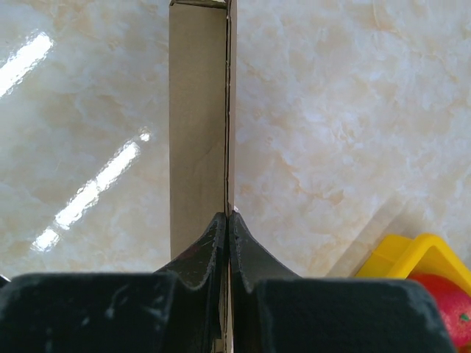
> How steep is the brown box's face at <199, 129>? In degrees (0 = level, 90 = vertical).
11°.
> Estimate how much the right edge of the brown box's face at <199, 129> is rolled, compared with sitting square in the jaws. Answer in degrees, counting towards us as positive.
-3
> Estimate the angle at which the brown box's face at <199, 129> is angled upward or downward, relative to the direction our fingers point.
42° up.
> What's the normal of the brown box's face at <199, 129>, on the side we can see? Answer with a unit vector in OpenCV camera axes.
[0.07, 0.13, -0.99]
